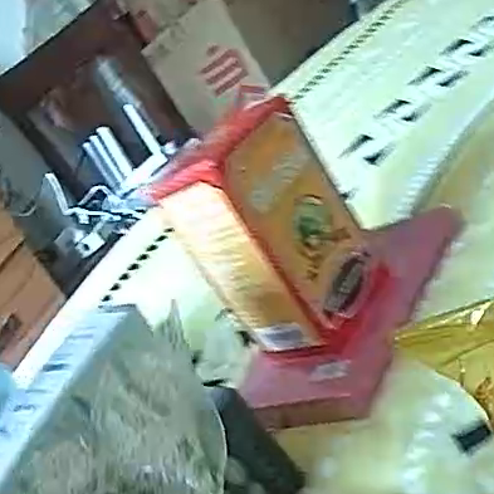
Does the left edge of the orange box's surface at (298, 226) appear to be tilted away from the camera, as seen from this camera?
no
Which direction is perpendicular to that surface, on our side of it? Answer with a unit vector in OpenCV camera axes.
[0.57, -0.13, -0.81]
